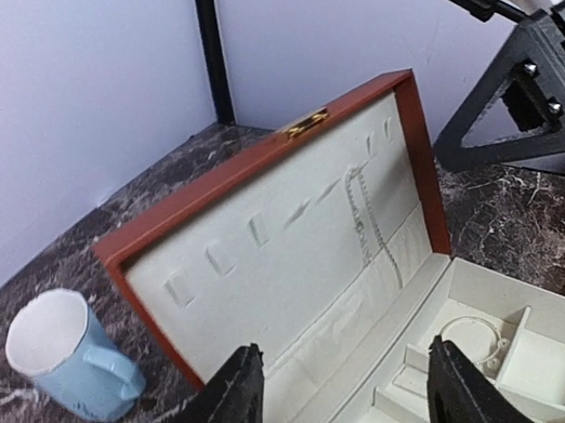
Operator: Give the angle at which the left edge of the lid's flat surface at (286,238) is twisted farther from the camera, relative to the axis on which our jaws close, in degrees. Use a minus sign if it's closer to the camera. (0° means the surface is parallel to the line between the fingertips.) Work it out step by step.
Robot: Normal (right, down, forward): (0.65, 0.12, -0.75)
Line between the fingertips: (0.99, -0.01, -0.16)
Result: -49
